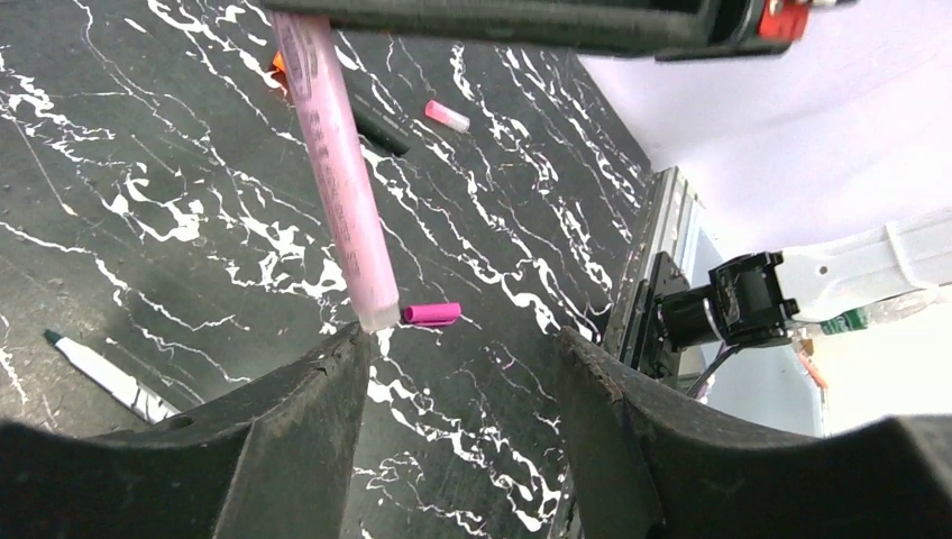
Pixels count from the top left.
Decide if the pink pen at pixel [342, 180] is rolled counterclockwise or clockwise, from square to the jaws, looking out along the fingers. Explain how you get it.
Ends: upper [294, 8]; lower [384, 328]
Axis, lower to upper (right, down, forward): x=-0.19, y=-0.93, z=-0.32
Fingers: x=-0.01, y=-0.76, z=0.65
Result: Counterclockwise.
